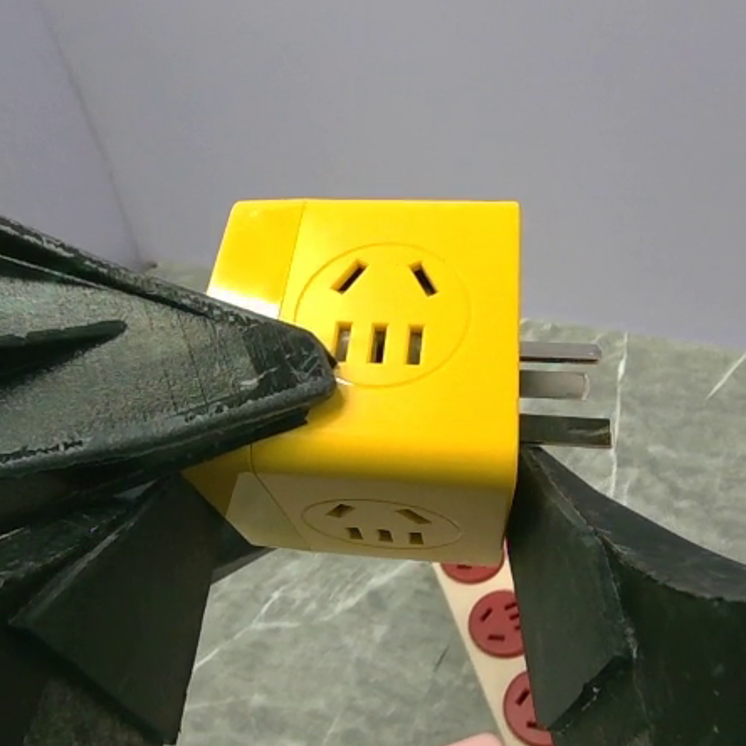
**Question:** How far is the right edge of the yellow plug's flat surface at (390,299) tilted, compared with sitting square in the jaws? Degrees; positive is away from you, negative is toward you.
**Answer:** -3

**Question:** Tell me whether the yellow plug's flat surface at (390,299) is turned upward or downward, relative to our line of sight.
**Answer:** up

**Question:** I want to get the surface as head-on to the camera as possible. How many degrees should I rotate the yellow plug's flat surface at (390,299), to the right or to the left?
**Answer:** turn it 4° right

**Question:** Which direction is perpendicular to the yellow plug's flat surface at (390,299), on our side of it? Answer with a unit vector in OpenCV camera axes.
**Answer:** x=-0.08, y=-0.48, z=-0.87

